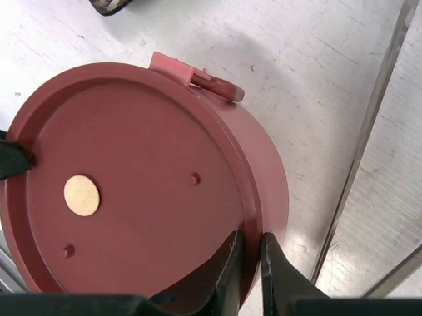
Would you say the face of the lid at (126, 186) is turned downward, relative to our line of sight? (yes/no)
yes

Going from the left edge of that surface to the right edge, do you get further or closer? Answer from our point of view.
closer

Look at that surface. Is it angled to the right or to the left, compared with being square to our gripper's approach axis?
left

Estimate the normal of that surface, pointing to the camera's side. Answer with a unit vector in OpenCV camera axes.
(-0.42, 0.08, -0.91)

